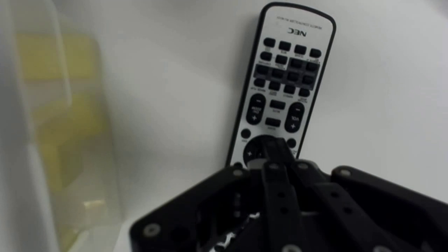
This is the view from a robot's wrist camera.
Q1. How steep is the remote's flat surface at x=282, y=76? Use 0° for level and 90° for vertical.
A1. 4°

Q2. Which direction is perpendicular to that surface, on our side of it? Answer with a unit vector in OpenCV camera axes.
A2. [-0.03, 0.25, -0.97]

